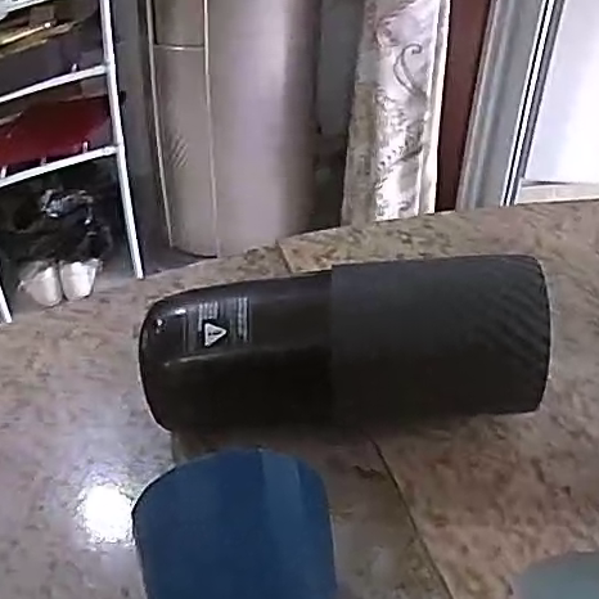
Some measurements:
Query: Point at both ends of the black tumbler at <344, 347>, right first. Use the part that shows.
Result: <550, 339> and <140, 371>
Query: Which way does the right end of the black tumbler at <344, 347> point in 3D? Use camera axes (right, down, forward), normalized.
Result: [1.00, -0.07, -0.06]
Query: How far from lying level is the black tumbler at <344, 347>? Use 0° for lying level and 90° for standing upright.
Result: 3 degrees
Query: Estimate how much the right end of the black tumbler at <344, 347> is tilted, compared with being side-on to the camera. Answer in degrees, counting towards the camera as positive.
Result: 0
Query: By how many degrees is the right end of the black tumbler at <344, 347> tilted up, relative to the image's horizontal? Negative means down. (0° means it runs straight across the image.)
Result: 4
